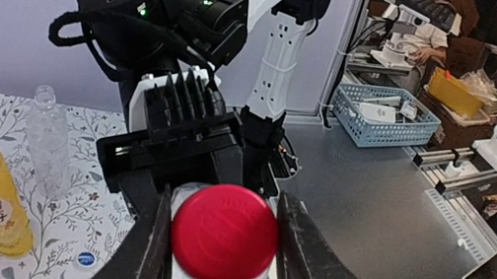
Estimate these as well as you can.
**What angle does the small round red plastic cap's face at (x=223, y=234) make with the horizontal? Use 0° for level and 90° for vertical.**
38 deg.

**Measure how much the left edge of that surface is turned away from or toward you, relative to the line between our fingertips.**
Toward me by 8 deg.

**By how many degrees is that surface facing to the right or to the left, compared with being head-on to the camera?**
To the right by 8 deg.

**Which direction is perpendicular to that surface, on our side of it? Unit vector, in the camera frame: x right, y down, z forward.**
(0.20, -0.22, -0.95)

